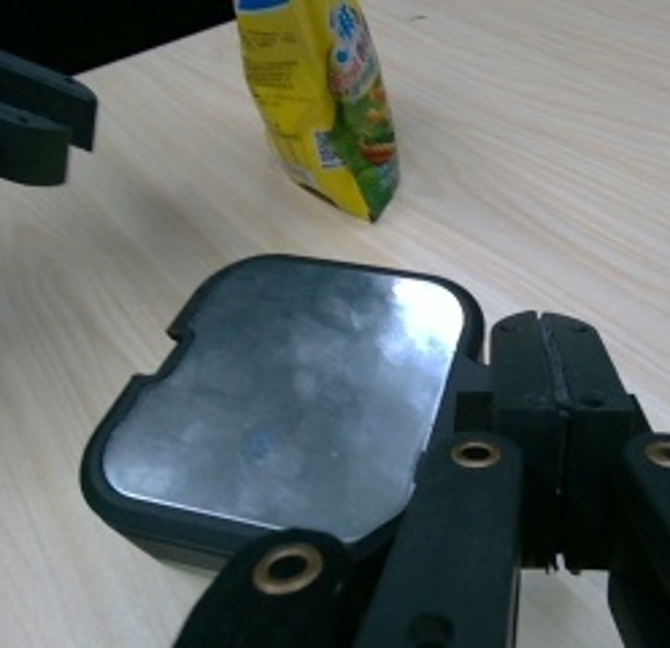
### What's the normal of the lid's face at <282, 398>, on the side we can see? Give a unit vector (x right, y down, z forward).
(-0.16, -0.62, -0.76)

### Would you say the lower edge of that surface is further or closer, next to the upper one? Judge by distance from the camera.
closer

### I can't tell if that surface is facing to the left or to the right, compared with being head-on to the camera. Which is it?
left

